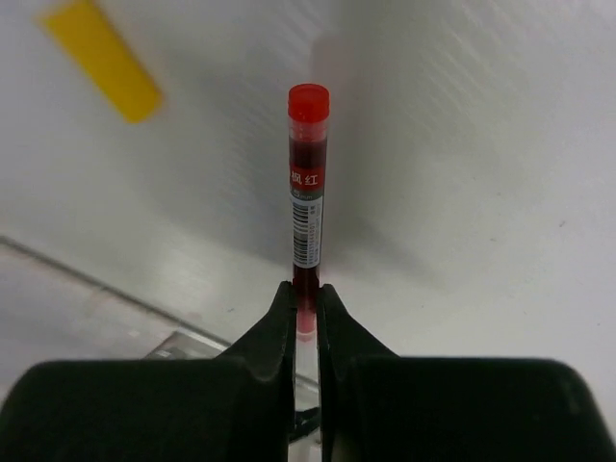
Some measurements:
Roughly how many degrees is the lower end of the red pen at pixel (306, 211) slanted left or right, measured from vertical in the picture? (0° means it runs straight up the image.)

left by 1°

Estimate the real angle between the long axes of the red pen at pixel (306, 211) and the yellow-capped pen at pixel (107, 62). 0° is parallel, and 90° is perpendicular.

27°

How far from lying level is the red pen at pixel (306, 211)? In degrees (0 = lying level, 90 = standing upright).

0°

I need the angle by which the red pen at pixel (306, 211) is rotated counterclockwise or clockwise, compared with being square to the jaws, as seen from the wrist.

clockwise by 1°

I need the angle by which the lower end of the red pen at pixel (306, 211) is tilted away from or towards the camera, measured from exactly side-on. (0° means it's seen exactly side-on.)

away by 52°

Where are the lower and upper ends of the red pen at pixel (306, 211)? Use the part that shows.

(304, 334) and (308, 84)

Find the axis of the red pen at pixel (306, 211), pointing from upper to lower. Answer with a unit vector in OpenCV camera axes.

[-0.01, 0.67, 0.75]

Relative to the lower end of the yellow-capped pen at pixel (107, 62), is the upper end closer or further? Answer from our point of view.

closer

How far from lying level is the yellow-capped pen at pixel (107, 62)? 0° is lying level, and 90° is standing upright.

5°

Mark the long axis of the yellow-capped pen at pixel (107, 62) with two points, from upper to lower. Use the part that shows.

(52, 0) and (153, 112)

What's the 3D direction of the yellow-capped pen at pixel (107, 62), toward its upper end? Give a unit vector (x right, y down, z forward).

[-0.45, -0.59, -0.67]

